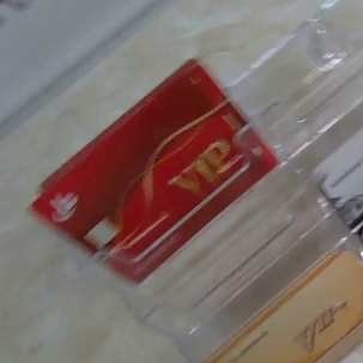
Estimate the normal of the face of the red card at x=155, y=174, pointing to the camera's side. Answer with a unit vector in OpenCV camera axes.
[0.06, 0.25, -0.97]
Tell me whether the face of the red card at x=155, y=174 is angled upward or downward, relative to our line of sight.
downward
